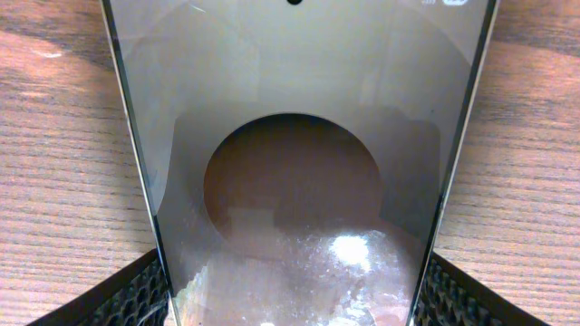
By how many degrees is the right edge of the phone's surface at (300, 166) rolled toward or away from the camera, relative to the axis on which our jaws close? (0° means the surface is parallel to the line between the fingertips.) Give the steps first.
Normal (right, down, forward): x=-0.01, y=0.38, z=-0.93
Line between the fingertips: x=1.00, y=0.01, z=-0.01
Result: 0 degrees
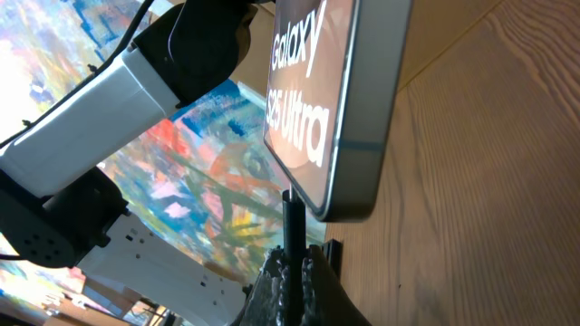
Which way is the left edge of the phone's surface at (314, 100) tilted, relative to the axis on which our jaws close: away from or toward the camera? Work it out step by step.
Normal (right, down, forward): x=-0.97, y=-0.07, z=-0.24
Line between the fingertips: x=1.00, y=0.01, z=0.00
Result: away
